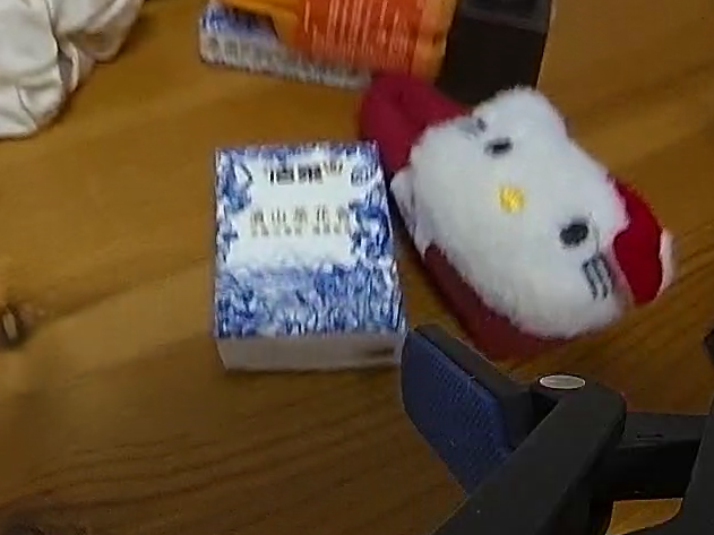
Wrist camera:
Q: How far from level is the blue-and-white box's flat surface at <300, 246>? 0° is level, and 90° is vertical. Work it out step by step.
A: Normal (right, down, forward): [0.05, -0.56, -0.83]
Up: [0.06, -0.61, -0.79]
Result: 4 degrees
